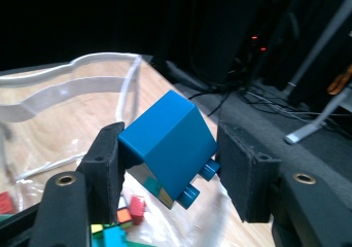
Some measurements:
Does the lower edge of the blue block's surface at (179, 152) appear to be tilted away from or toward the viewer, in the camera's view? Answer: Away
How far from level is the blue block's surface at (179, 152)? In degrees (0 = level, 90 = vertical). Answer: 55 deg
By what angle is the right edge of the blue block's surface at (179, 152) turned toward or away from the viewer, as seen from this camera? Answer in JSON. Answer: {"direction": "away", "degrees": 39}
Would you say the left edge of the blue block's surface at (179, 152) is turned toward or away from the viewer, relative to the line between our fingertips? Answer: Toward
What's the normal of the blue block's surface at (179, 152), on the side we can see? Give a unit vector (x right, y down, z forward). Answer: [0.61, 0.13, -0.78]
